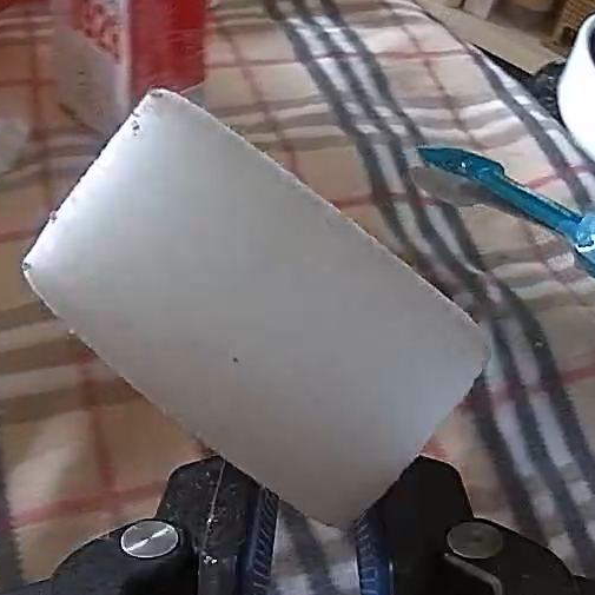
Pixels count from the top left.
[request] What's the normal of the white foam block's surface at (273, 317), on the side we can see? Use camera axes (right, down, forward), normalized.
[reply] [0.02, 0.07, -1.00]
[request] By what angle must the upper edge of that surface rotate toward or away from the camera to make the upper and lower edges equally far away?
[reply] Turn it 5° away from the camera.
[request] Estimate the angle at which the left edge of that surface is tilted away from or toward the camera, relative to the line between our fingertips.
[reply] 1° toward.
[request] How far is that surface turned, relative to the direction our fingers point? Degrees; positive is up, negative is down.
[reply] 18
